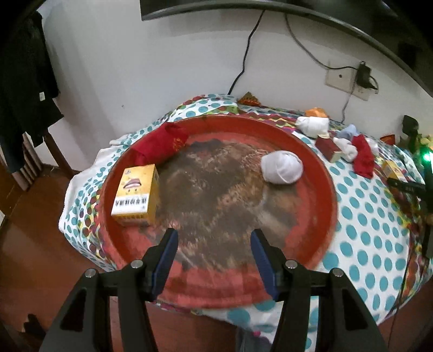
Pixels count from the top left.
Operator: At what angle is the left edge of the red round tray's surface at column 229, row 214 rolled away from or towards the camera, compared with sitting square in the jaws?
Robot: Away by 3 degrees.
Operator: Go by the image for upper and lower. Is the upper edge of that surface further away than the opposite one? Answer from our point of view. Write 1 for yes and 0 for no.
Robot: 1
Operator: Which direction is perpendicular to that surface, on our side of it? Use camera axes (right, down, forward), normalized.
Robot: (-0.03, -0.71, -0.70)
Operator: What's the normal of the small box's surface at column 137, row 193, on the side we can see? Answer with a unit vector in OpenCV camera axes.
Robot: (0.00, -0.71, -0.70)
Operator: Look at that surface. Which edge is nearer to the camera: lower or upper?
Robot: Lower.
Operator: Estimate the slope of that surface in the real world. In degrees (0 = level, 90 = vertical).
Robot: 1 degree.
